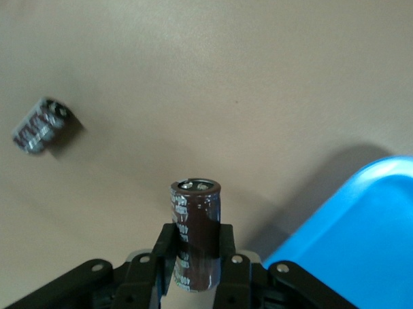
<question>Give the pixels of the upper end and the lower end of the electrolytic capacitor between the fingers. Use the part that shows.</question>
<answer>(197, 178) and (198, 291)</answer>
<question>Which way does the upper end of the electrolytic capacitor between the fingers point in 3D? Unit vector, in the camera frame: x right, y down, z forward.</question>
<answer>x=0.00, y=-0.98, z=-0.18</answer>
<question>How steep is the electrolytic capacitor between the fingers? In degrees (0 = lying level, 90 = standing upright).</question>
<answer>2 deg</answer>
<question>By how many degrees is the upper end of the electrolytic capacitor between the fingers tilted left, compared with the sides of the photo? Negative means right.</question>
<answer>0</answer>
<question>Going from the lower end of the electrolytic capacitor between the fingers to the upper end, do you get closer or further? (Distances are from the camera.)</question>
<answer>closer</answer>
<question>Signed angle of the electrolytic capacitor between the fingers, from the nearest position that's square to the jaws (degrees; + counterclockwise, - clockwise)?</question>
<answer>-1</answer>
